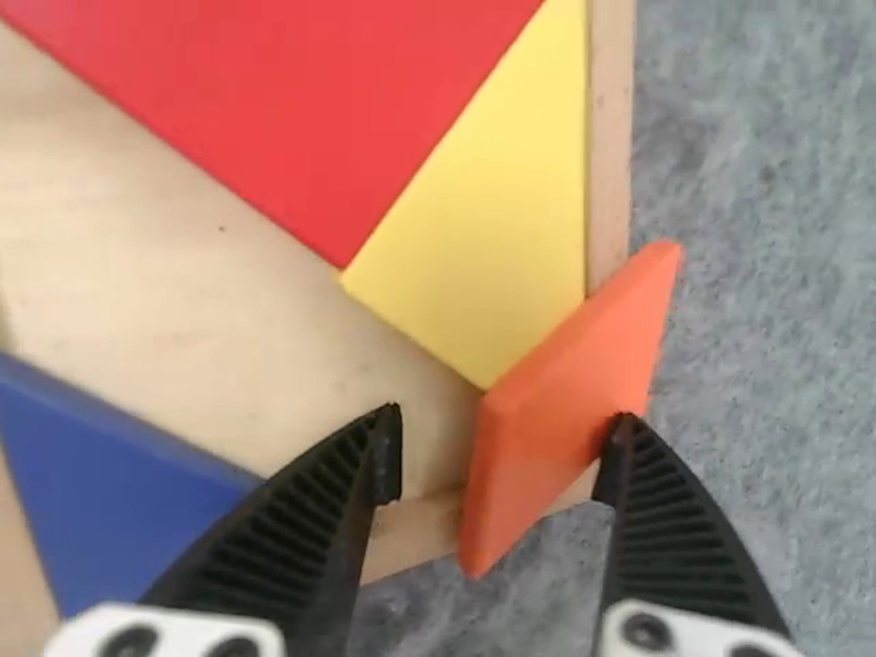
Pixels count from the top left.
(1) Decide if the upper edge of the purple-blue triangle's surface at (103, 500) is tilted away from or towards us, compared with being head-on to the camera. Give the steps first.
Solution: Normal (right, down, forward): [0.42, 0.25, -0.87]
Result: towards
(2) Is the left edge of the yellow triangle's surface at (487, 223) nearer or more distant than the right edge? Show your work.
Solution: Normal (right, down, forward): [0.45, 0.28, -0.85]
Result: nearer
